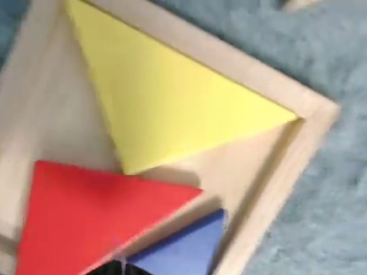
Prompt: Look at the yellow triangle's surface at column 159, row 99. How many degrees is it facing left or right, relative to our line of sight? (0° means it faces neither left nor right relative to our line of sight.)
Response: 3° right

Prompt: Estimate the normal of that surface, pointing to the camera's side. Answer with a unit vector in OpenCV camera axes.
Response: (0.11, 0.04, -0.99)

